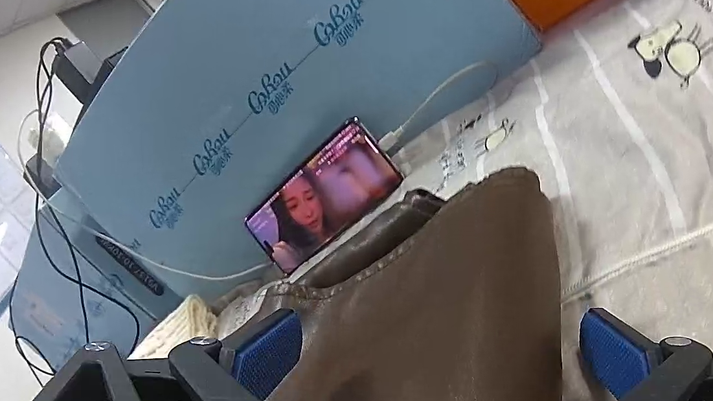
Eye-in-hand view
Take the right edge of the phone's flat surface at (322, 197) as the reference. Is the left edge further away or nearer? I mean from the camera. Further away
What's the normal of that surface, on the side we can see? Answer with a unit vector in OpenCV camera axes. (-0.34, 0.20, -0.92)
